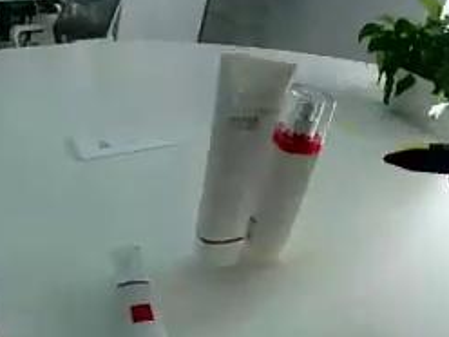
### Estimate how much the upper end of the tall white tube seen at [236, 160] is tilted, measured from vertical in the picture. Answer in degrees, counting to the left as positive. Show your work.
Ends: upper [259, 56]; lower [215, 264]
Result: -12

